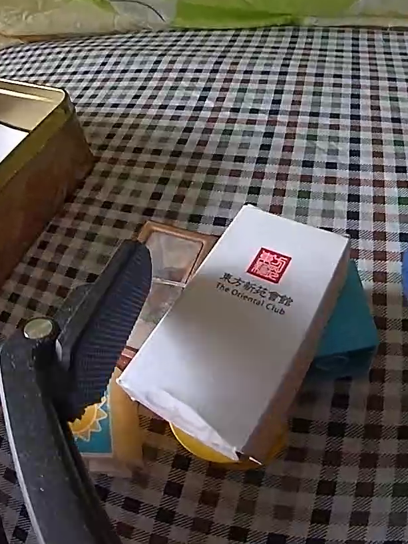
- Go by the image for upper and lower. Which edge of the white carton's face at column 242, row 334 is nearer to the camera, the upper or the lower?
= lower
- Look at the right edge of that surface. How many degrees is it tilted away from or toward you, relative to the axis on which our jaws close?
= 3 deg toward
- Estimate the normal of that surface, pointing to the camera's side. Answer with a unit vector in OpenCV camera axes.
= [-0.18, -0.53, -0.83]
